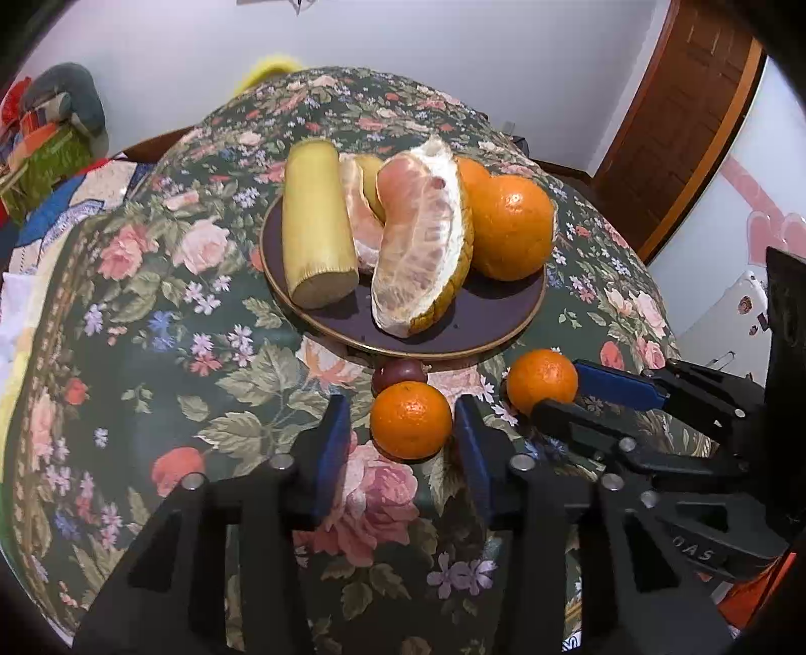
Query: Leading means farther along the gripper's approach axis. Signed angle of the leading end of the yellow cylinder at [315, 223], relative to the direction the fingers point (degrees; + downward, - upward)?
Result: -56
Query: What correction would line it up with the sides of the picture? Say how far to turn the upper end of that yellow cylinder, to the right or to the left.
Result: Turn it 4 deg right
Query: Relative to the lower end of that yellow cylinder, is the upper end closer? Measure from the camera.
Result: Nope
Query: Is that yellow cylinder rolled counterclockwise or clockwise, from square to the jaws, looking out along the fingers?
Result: CCW
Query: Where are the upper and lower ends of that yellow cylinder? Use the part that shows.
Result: [311, 138] and [323, 308]
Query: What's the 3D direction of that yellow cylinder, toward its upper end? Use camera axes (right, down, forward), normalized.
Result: (-0.21, -0.93, 0.31)
